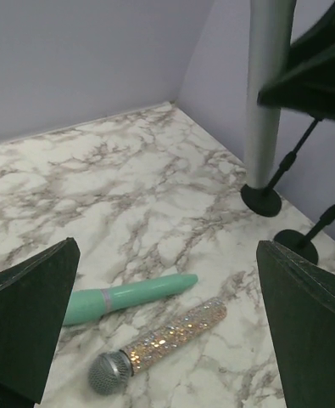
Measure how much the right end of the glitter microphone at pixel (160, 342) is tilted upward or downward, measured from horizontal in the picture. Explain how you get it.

Ends: right (223, 304); left (90, 385)
Result: up by 32°

